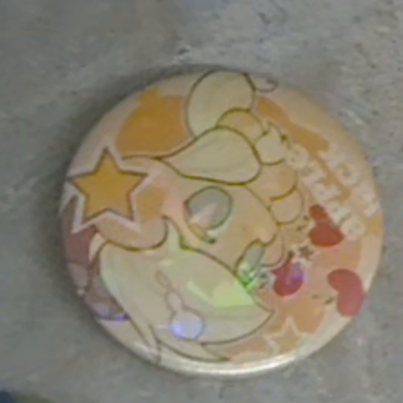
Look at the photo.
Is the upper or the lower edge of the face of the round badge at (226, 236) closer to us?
Lower.
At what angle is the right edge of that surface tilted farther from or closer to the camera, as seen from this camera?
Farther by 16 deg.
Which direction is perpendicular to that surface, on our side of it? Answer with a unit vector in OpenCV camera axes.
[0.26, -0.26, -0.93]
